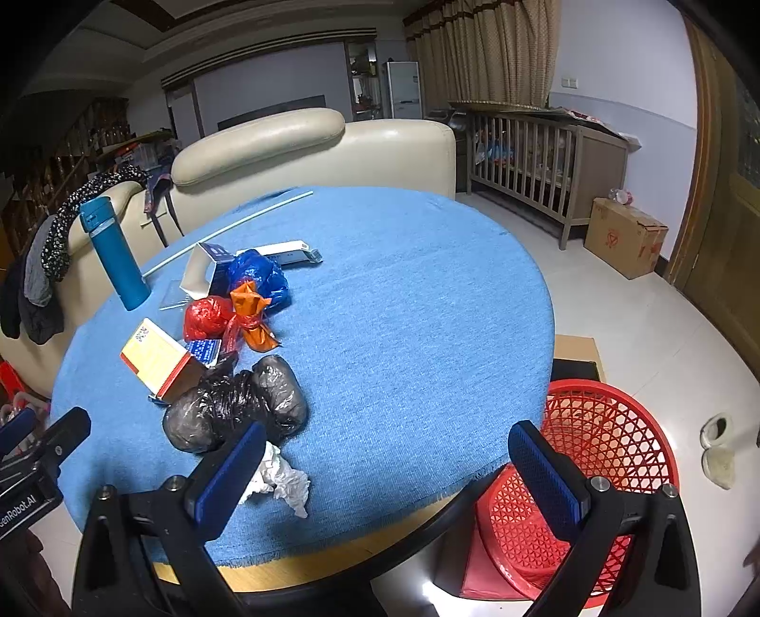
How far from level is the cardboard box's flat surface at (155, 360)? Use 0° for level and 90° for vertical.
18 deg
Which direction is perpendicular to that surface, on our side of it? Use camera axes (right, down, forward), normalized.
x=0.01, y=-0.57, z=-0.82
